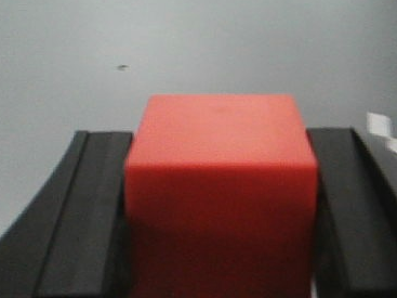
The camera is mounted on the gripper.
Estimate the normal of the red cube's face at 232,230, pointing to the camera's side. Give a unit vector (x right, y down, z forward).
x=0.02, y=0.56, z=-0.82
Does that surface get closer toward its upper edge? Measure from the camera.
Yes
